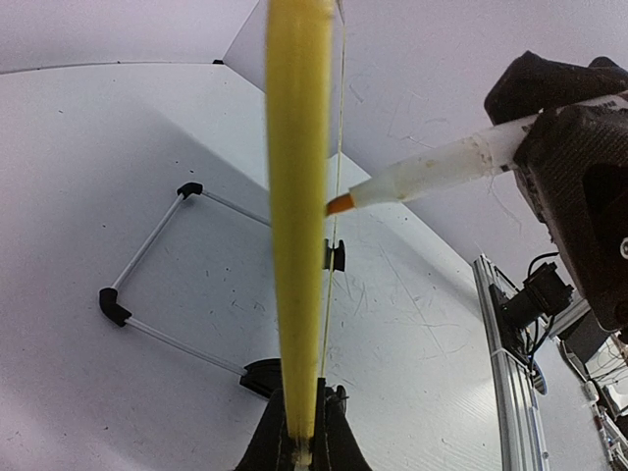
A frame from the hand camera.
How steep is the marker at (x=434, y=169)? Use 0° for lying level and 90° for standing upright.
61°
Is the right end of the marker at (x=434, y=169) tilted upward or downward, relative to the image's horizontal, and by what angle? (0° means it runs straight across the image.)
20° up
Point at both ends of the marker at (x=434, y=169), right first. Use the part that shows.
(x=544, y=130) and (x=326, y=210)
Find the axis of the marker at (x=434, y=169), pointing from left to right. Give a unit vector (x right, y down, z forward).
(0.88, -0.31, -0.36)
